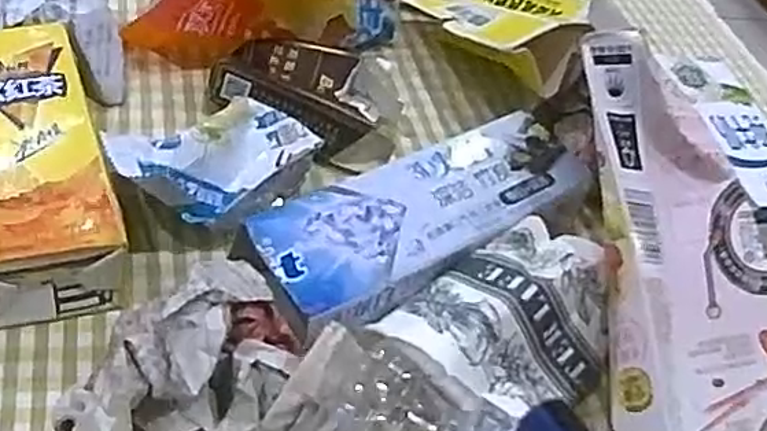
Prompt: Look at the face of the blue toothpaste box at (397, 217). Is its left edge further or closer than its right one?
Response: Closer.

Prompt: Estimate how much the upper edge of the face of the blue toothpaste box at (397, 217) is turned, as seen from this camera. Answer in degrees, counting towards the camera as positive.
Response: -44

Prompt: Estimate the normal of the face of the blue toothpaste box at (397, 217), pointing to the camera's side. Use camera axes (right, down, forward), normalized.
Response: x=0.21, y=-0.68, z=-0.70

